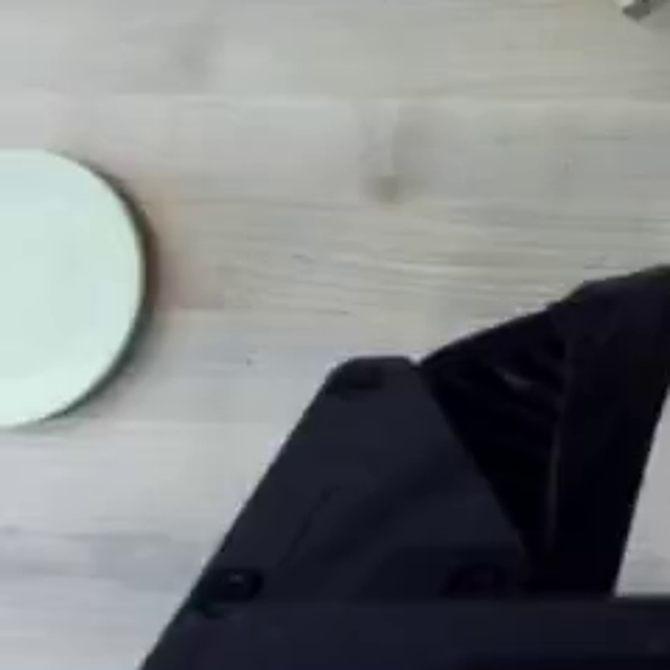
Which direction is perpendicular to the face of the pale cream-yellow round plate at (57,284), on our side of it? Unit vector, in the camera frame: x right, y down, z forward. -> x=-0.55, y=0.01, z=-0.84
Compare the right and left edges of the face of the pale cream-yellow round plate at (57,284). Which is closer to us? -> The right edge
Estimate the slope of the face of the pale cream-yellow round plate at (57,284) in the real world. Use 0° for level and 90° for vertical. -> 1 deg
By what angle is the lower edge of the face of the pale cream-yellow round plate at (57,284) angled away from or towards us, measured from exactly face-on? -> Towards us by 3 deg
